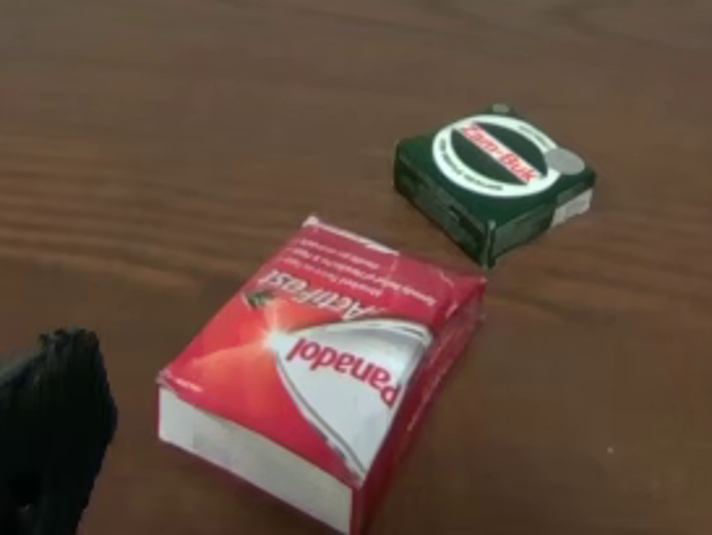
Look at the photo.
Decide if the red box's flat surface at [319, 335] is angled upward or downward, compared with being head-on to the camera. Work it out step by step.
Normal (right, down, forward): x=-0.08, y=-0.68, z=-0.73
Result: Upward
